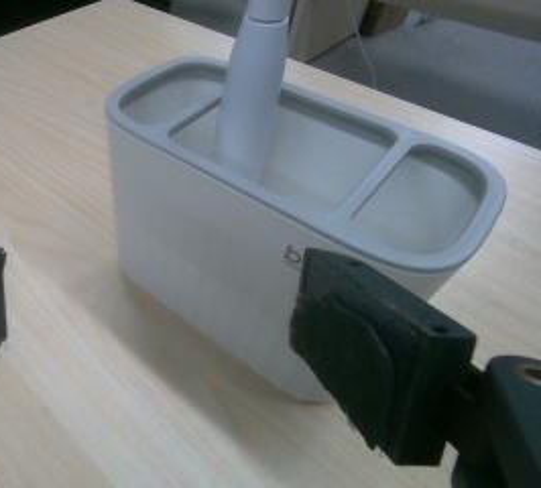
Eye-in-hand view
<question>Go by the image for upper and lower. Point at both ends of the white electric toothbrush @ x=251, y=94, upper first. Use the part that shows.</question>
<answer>x=270, y=0 and x=235, y=177</answer>
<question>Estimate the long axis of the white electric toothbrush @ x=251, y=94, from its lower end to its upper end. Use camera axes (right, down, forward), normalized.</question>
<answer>[0.21, -0.71, -0.67]</answer>
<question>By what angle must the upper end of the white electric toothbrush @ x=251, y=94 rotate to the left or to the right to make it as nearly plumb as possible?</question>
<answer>turn it right by 2°</answer>
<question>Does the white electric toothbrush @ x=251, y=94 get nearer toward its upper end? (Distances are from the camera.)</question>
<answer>yep</answer>
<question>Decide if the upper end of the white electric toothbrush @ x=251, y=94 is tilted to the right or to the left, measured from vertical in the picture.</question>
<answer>right</answer>
